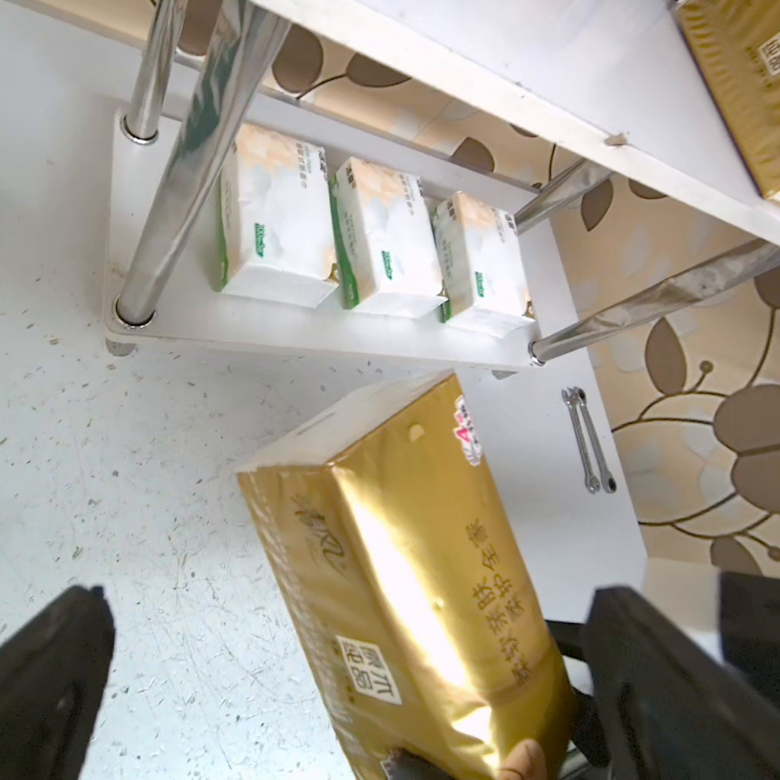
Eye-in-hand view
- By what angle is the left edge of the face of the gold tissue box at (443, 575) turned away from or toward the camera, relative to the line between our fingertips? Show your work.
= Normal (right, down, forward): x=0.54, y=-0.15, z=-0.83
Line between the fingertips: x=1.00, y=-0.01, z=0.08
Result: toward by 28°
